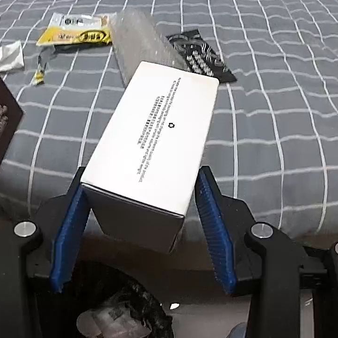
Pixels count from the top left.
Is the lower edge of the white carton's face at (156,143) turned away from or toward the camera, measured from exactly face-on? Toward.
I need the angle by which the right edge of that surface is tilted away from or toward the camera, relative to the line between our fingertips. 1° away.
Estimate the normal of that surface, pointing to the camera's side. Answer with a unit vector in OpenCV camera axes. x=0.08, y=-0.46, z=-0.88
